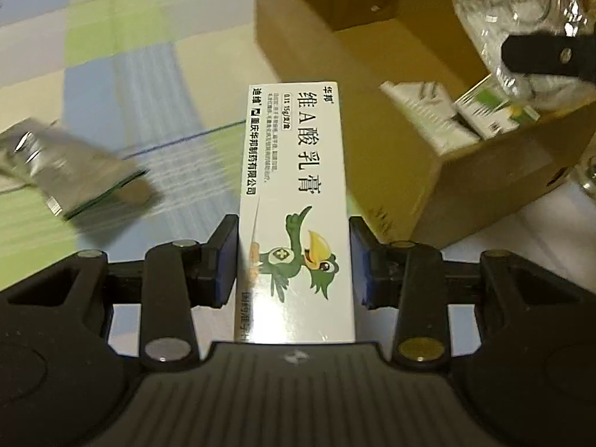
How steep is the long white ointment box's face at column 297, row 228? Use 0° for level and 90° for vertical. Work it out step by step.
Normal (right, down, forward): x=-0.03, y=-0.41, z=-0.91
Up: x=0.06, y=-0.54, z=-0.84
Result: 10 degrees

